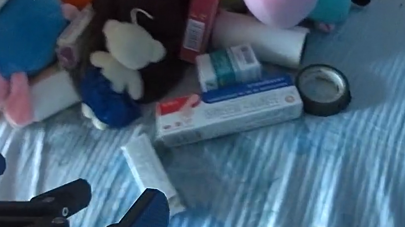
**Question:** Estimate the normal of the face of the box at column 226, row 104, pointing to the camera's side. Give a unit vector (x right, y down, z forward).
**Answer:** [-0.18, -0.50, -0.84]

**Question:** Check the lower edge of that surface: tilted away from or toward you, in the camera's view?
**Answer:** Toward

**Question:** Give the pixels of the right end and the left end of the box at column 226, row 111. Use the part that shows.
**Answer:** column 299, row 93 and column 154, row 129

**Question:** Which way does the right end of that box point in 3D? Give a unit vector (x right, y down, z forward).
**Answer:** [0.97, -0.24, -0.06]

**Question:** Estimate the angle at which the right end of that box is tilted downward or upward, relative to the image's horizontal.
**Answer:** Up by 14 deg

